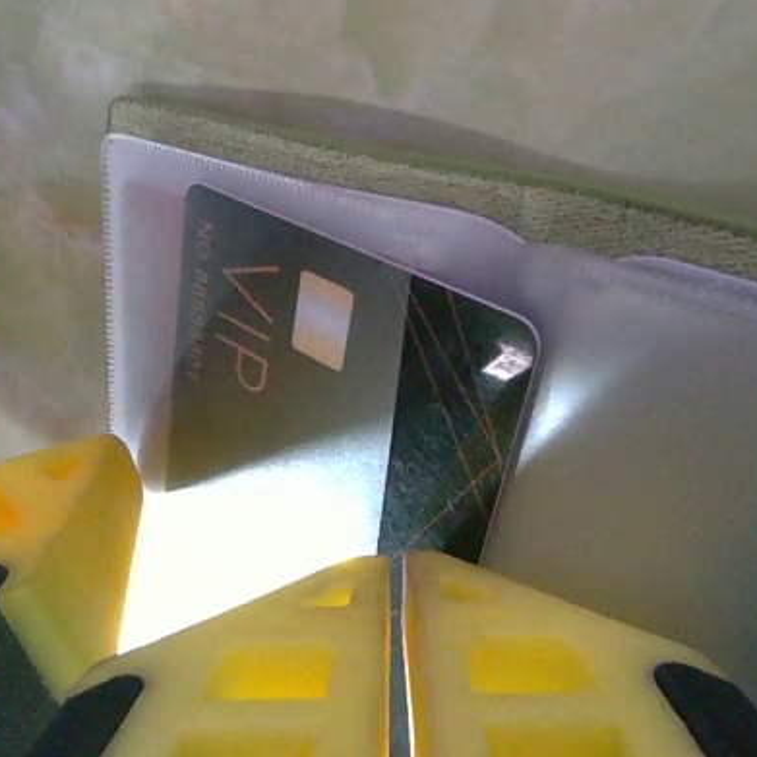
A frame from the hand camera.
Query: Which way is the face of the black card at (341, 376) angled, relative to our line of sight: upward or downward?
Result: downward
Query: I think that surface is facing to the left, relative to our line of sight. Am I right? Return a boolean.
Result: true
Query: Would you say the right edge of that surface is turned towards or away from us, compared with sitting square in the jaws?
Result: towards us
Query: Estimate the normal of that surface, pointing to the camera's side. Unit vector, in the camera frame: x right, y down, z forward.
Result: [-0.60, 0.31, -0.74]
